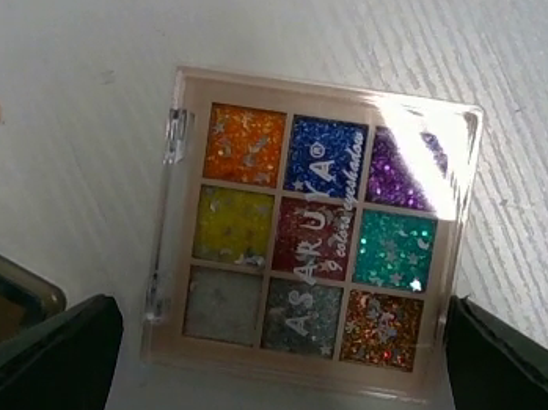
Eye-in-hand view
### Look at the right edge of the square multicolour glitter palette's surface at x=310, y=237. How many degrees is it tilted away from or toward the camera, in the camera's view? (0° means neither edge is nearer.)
3 deg toward the camera

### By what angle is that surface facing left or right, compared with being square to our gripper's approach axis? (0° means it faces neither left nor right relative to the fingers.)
5 deg left

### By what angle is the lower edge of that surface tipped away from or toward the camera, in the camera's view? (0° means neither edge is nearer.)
5 deg away from the camera

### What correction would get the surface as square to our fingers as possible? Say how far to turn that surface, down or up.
Turn it 45 deg down

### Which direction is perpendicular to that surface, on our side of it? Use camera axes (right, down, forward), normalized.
x=-0.11, y=0.04, z=-0.99

